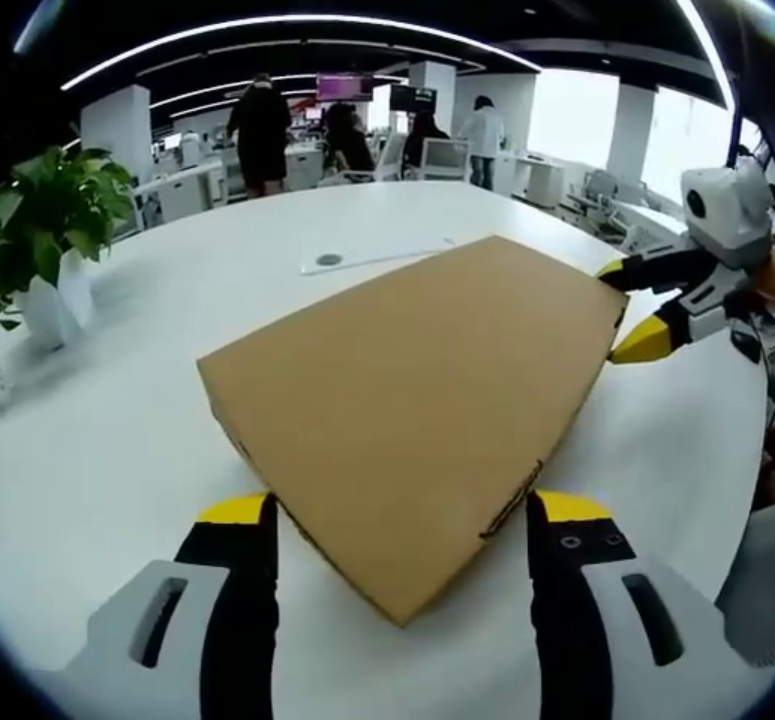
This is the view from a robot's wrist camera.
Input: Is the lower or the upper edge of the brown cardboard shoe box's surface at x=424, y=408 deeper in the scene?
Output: Upper.
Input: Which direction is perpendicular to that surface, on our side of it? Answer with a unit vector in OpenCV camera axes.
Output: x=0.03, y=-0.73, z=-0.68
